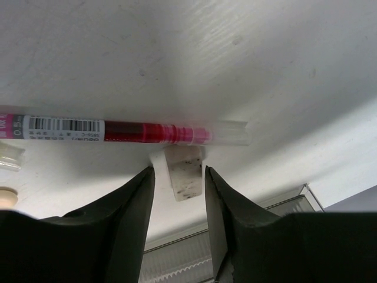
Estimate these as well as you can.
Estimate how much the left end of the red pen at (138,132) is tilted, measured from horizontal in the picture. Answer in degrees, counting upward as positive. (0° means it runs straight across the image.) 2
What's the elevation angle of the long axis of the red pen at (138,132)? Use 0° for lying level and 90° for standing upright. 3 degrees
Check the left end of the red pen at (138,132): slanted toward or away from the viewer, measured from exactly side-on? toward the viewer
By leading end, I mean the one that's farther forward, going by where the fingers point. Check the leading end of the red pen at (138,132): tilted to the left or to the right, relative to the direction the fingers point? to the right
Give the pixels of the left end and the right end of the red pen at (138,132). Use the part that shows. (0,127) and (249,137)
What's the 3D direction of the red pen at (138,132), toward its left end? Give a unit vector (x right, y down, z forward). [-0.86, -0.02, -0.51]
